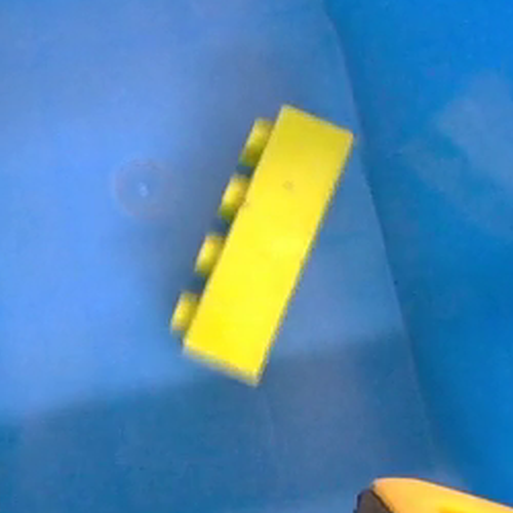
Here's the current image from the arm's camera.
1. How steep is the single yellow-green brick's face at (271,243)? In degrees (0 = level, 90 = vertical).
5°
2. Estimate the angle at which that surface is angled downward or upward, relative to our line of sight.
upward by 8°
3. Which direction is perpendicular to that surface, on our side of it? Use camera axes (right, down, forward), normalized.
(-0.01, -0.13, -0.99)
